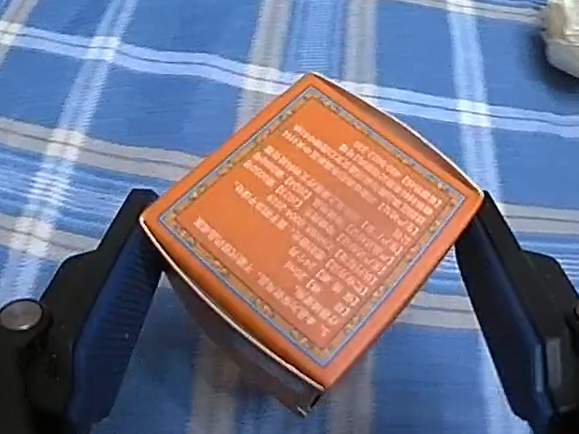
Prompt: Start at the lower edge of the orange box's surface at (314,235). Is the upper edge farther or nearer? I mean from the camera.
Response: Farther.

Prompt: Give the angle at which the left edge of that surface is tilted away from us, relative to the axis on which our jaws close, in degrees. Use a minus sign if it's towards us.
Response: -3

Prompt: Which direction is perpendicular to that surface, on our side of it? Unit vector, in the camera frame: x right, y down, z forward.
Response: (0.02, -0.42, -0.91)

